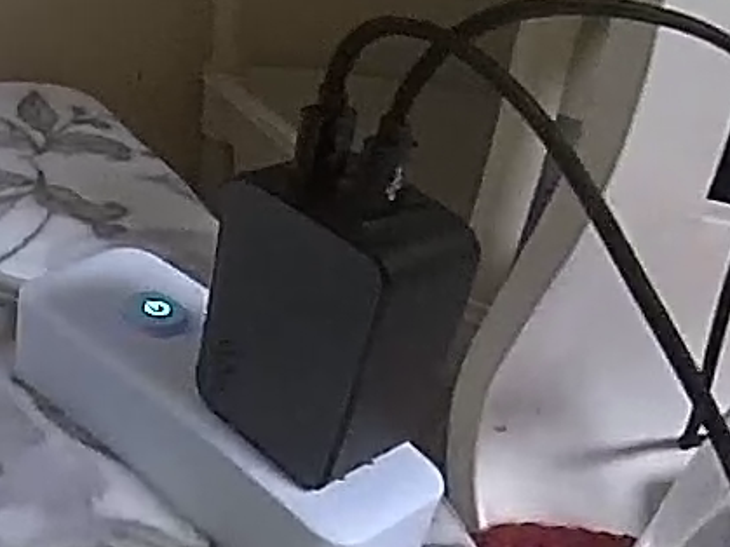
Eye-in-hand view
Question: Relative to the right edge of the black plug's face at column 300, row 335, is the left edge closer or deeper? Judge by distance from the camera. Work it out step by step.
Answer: Normal (right, down, forward): x=-0.58, y=0.28, z=-0.77
Result: Deeper

